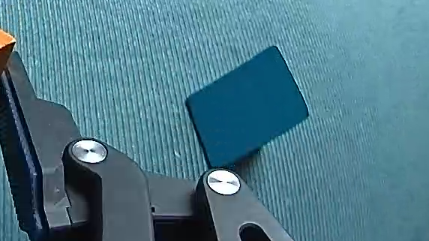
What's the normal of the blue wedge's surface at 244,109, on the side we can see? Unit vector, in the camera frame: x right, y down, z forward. (-0.13, -0.01, -0.99)
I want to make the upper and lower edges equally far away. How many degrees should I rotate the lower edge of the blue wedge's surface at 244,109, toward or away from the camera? Turn it away from the camera by 2°
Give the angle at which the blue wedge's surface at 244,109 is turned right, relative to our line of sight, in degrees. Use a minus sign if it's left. -4
